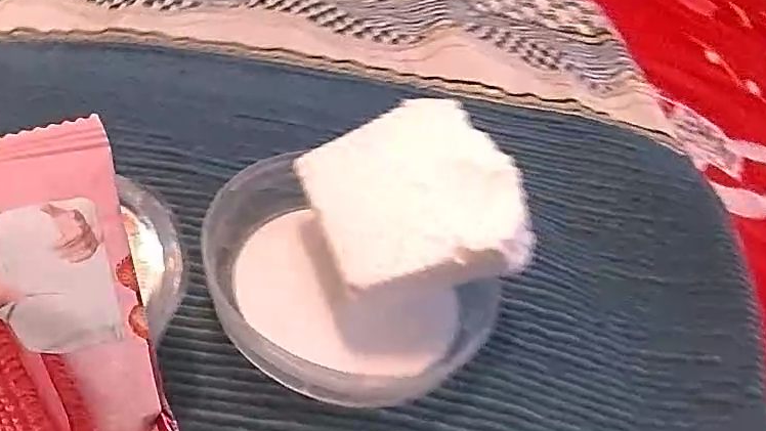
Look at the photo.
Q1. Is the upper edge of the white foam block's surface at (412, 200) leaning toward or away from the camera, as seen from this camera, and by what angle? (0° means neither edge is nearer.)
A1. 37 degrees away from the camera.

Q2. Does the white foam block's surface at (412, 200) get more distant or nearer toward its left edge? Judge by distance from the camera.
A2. More distant.

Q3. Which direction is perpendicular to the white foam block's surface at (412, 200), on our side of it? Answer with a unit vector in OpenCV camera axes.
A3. x=-0.18, y=-0.58, z=-0.79

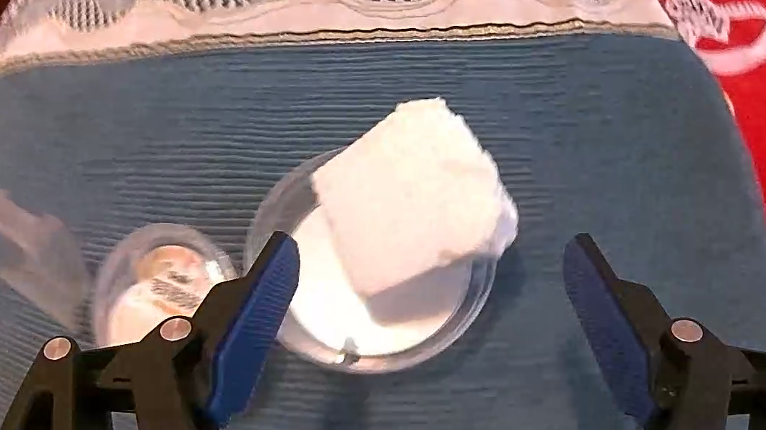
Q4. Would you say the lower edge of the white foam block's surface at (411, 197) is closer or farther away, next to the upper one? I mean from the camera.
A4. Closer.

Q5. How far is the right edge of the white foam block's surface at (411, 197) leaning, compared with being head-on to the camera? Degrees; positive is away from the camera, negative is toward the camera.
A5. -24

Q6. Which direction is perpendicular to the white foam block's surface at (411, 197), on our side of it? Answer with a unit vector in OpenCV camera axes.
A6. x=-0.44, y=-0.23, z=-0.87

